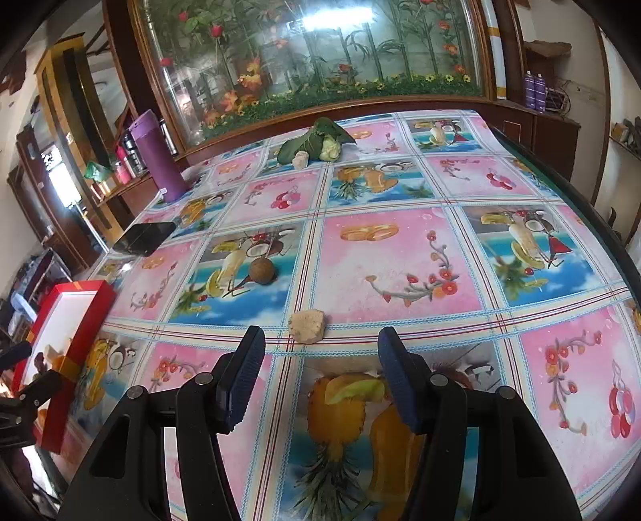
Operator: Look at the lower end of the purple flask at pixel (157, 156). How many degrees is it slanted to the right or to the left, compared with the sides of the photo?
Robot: Right by 26°.
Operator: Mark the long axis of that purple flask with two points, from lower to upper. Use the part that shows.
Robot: (178, 198) and (139, 115)
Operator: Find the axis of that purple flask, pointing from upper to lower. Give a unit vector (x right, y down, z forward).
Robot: x=0.24, y=0.73, z=0.65
